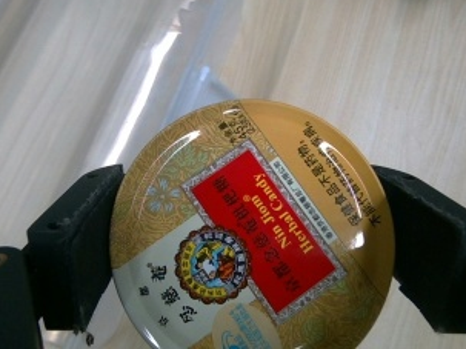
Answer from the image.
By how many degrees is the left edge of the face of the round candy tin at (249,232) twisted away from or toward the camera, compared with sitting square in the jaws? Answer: away from the camera by 2 deg
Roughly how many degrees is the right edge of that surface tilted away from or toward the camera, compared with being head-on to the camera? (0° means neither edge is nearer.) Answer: away from the camera by 4 deg
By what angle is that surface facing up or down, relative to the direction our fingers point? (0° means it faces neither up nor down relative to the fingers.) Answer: up by 23 deg
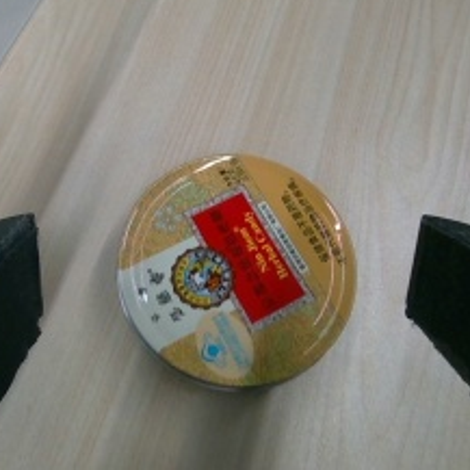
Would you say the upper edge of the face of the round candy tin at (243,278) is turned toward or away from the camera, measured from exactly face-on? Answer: away from the camera
